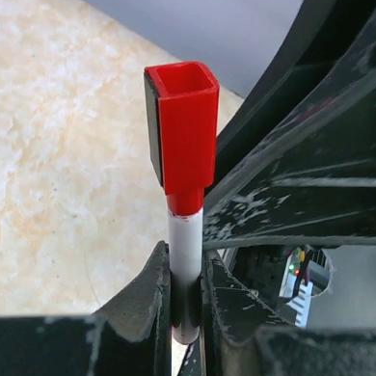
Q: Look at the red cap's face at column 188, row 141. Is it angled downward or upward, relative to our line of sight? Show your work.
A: Normal (right, down, forward): x=0.27, y=0.65, z=-0.71
Result: down
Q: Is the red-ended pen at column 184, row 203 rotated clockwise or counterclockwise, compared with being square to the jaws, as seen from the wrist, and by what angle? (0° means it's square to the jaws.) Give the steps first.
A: Ends: upper column 181, row 62; lower column 187, row 343
Axis, lower to upper (right, down, forward): x=-0.01, y=-0.69, z=-0.72
Fingers: x=0.01, y=-0.74, z=0.68
Result: 0 degrees
